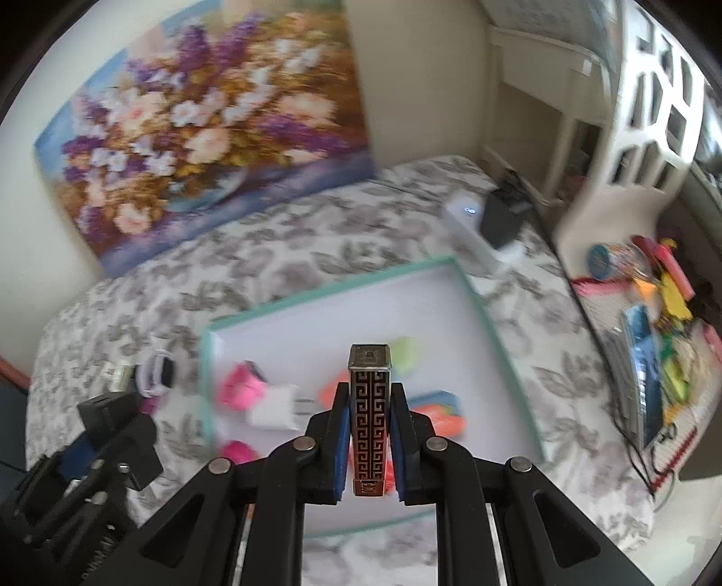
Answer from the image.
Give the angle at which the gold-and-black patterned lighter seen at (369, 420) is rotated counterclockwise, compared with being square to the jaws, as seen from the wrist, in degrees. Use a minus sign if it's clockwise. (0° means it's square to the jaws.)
1
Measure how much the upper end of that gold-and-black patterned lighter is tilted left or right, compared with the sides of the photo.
0 deg
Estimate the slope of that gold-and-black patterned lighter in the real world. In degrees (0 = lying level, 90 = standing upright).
42 deg
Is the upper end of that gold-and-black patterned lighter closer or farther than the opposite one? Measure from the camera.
closer
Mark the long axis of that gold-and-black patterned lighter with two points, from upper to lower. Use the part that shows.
(368, 344) and (370, 496)
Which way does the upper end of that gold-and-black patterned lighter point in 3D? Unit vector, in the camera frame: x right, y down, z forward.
x=-0.02, y=-0.99, z=-0.14
